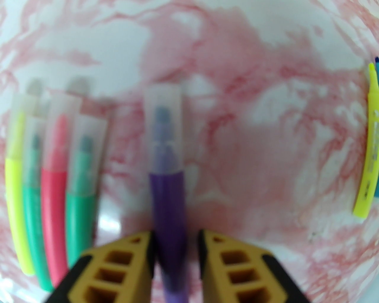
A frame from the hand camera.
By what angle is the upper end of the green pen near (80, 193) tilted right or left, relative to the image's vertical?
5° right.
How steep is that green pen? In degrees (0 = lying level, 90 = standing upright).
7°.
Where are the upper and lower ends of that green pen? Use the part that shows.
(93, 116) and (78, 268)
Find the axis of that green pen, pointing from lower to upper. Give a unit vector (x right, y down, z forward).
(0.19, -0.98, 0.01)
